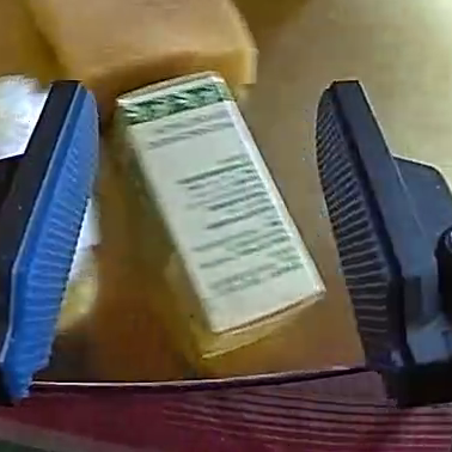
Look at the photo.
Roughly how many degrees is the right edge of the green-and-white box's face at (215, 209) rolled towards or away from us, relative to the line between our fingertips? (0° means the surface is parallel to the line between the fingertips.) away by 6 degrees
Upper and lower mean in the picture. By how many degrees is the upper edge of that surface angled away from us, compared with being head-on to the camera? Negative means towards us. 20
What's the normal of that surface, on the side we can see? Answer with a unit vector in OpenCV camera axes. x=0.14, y=-0.32, z=-0.94
